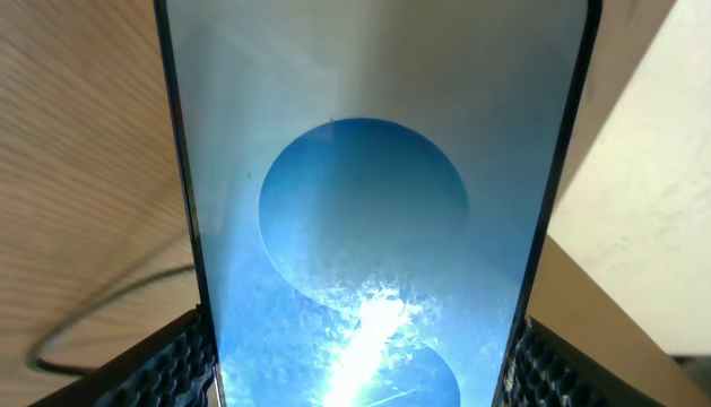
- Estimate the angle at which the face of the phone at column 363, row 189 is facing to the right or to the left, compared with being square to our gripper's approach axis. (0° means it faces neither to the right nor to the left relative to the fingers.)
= 3° left
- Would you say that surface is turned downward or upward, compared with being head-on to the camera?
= down
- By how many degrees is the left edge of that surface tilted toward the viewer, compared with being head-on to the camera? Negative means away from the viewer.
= -3
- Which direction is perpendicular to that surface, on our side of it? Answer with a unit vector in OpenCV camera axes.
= (-0.08, 0.31, -0.95)
